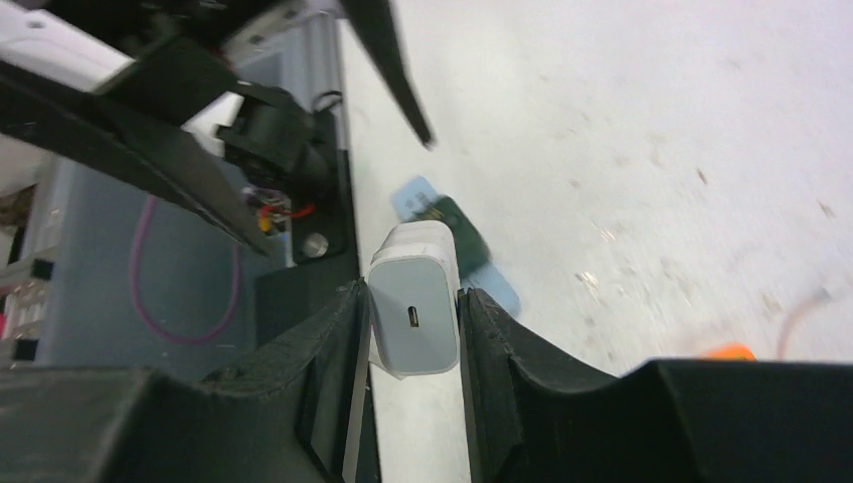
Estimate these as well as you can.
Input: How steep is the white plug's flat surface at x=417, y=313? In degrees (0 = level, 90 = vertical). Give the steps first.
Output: Normal (right, down, forward): [-0.12, 0.24, -0.96]
Up: [-0.32, -0.34, -0.89]
Result: 36 degrees.
